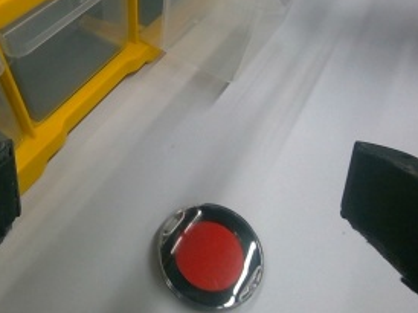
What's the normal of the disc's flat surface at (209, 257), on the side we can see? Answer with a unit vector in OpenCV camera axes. [0.15, -0.54, -0.83]
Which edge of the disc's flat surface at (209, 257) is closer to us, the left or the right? left
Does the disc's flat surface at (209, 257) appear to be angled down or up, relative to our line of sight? up
